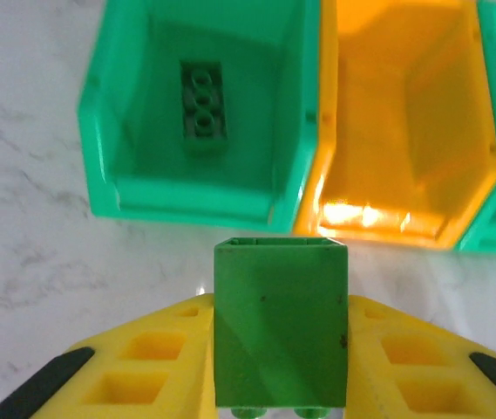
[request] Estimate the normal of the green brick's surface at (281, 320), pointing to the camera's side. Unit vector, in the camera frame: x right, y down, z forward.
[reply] [-0.05, -0.07, -1.00]
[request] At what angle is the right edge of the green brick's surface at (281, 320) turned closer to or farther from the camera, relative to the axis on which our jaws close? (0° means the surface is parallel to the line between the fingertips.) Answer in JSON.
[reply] {"direction": "farther", "degrees": 3}
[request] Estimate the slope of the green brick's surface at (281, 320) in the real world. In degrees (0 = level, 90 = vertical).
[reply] 14°.
